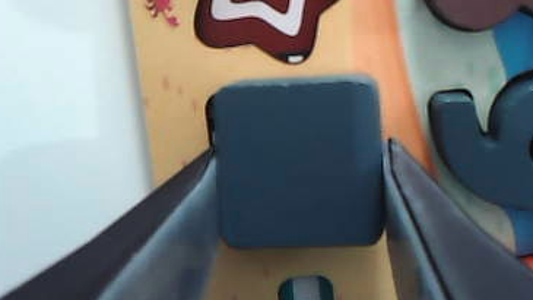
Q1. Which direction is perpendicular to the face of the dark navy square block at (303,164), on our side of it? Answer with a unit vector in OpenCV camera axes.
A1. [-0.18, 0.20, -0.96]

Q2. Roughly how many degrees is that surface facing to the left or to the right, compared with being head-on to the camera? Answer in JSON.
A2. {"direction": "left", "degrees": 8}

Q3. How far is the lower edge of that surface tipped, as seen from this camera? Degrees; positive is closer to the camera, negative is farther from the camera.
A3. -13

